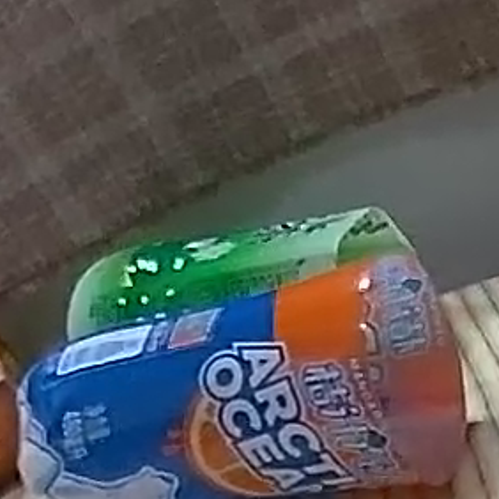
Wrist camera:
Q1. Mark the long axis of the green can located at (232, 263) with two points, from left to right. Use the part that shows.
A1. (61, 307) and (406, 229)

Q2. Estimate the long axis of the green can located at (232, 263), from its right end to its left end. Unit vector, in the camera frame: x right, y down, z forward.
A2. (-0.84, 0.20, 0.50)

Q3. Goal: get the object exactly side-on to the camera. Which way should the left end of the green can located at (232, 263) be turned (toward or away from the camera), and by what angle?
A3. Turn it 32° toward the camera.

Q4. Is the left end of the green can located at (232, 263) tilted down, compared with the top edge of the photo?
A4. Yes.

